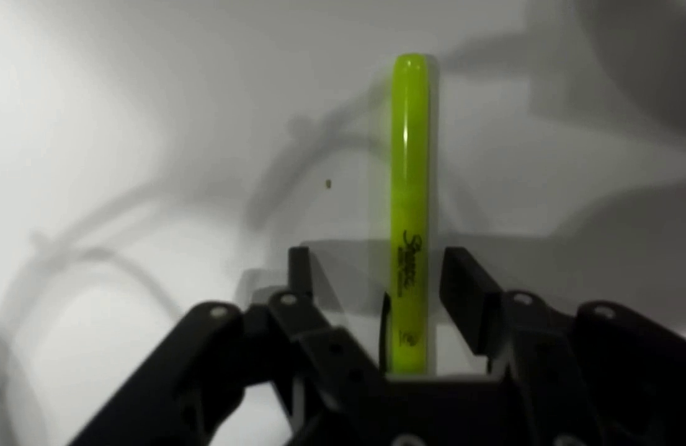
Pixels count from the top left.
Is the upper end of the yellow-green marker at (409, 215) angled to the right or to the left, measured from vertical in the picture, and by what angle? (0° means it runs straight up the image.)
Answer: 1° right
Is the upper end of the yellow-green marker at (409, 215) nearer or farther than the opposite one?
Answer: nearer
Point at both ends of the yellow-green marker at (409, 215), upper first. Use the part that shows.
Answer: (411, 53) and (406, 374)
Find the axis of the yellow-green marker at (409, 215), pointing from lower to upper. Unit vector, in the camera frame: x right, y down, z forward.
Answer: x=-0.02, y=-0.98, z=-0.21
